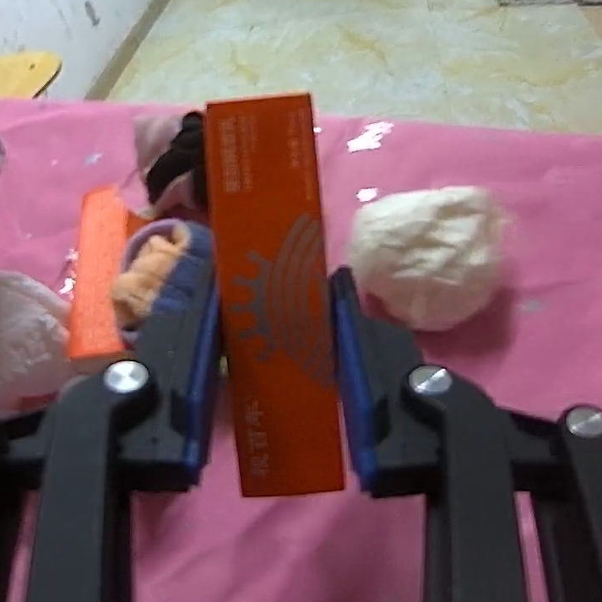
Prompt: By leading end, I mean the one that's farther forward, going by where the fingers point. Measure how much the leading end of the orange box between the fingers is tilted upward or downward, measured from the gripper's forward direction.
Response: 69 degrees upward

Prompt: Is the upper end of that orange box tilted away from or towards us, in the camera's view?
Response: towards us

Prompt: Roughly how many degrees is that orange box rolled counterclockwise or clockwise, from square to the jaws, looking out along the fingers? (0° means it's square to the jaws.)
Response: 7 degrees counterclockwise

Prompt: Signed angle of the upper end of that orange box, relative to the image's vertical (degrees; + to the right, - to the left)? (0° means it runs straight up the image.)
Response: -7

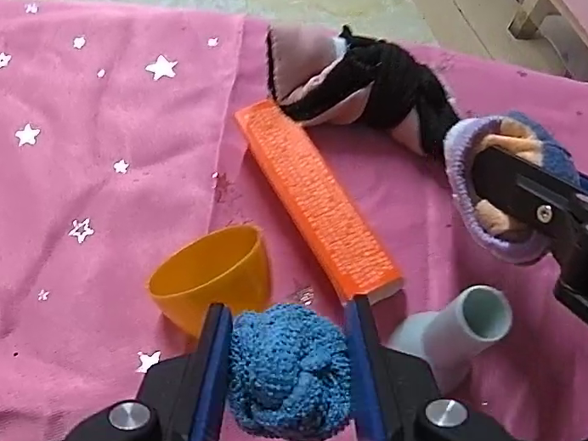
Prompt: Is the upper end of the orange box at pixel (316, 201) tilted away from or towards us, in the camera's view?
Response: away from us

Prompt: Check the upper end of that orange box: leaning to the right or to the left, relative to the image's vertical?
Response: to the left

